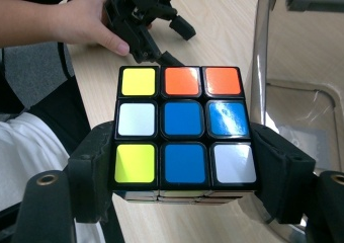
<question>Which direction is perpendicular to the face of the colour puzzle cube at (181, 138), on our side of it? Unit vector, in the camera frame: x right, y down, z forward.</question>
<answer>(0.05, -0.40, -0.91)</answer>
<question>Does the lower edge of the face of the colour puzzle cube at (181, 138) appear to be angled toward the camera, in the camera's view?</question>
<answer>yes</answer>
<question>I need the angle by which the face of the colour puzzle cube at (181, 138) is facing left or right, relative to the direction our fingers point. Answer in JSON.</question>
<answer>{"direction": "none", "degrees": 0}</answer>
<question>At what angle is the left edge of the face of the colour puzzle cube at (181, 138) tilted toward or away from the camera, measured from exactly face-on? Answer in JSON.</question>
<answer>{"direction": "toward", "degrees": 6}</answer>
